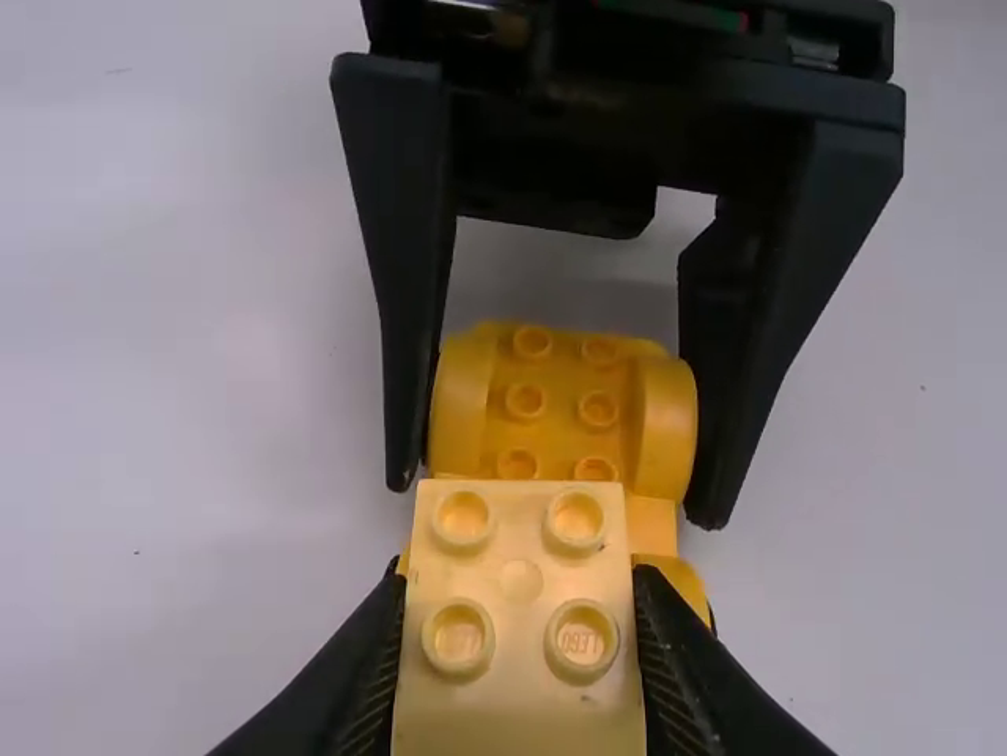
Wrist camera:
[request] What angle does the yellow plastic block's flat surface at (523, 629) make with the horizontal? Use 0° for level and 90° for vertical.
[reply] 3 degrees
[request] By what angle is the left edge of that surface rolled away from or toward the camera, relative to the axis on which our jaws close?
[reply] Toward by 2 degrees
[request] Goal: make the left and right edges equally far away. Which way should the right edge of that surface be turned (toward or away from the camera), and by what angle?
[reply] Turn it toward the camera by 2 degrees
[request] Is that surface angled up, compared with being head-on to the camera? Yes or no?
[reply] Yes
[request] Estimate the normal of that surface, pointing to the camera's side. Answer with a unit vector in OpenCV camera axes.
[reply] (0.00, -0.56, -0.83)
